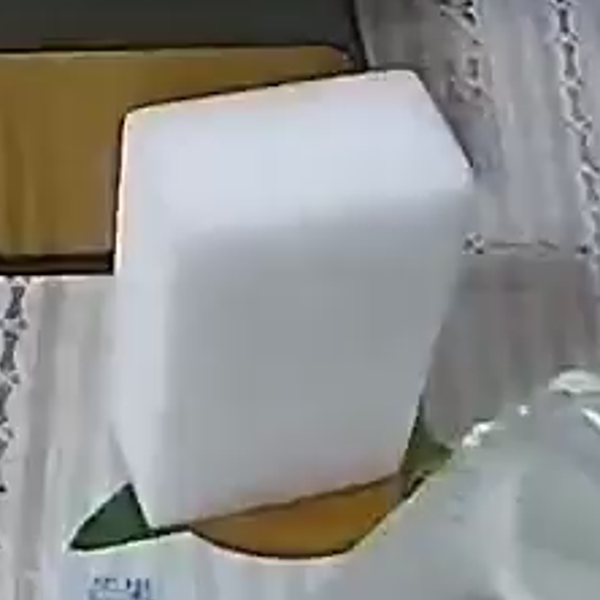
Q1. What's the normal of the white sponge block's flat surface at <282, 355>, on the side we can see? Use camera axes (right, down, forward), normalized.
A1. [0.26, 0.74, -0.62]

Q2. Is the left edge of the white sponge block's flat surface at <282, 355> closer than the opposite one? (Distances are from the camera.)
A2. Yes.

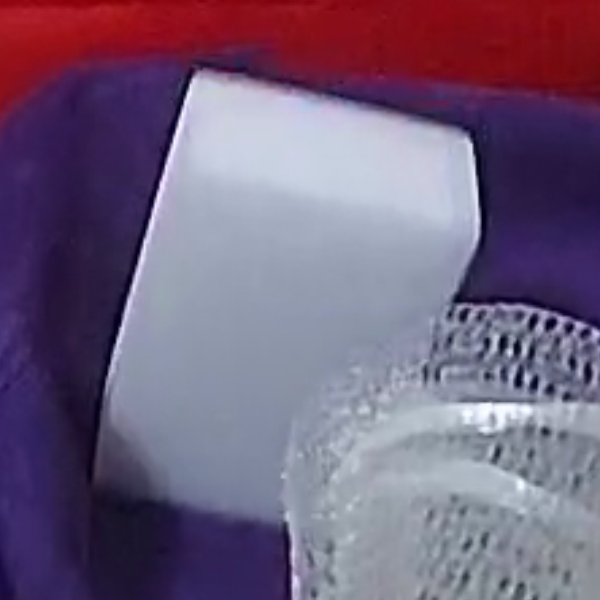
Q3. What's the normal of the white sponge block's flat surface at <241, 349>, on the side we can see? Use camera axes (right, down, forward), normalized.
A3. [-0.06, 0.64, -0.76]

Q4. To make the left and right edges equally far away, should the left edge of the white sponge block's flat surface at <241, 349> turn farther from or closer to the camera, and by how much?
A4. Turn it closer to the camera by 6 degrees.

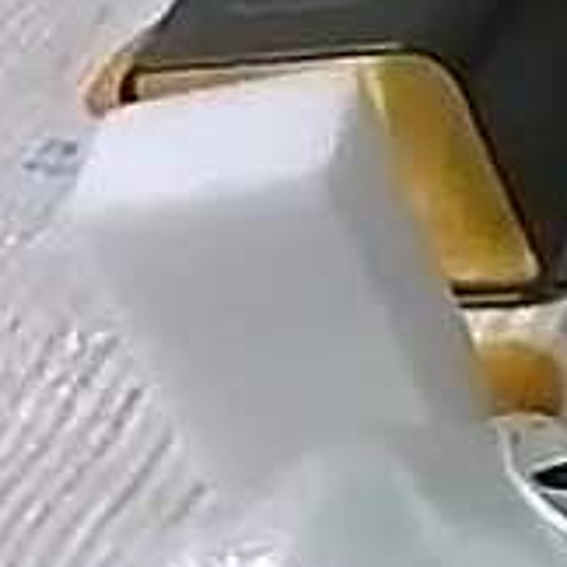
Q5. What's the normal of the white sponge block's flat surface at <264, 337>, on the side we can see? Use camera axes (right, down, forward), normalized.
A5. [-0.28, 0.67, -0.69]

